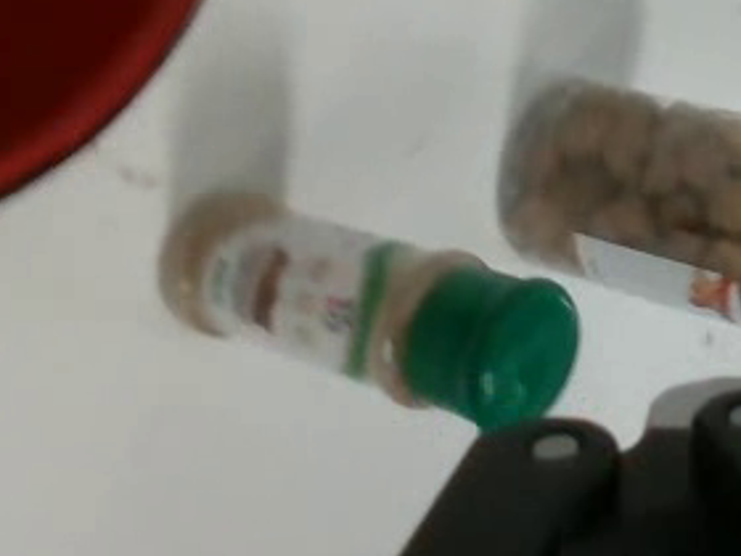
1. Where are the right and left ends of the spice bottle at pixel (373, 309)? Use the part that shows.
(567, 375) and (166, 240)
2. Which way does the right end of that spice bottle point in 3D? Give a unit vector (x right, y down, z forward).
x=0.72, y=0.25, z=-0.64
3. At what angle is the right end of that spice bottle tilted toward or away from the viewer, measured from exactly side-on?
40 deg toward the viewer
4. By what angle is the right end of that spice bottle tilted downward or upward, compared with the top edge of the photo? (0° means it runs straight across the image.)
19 deg downward
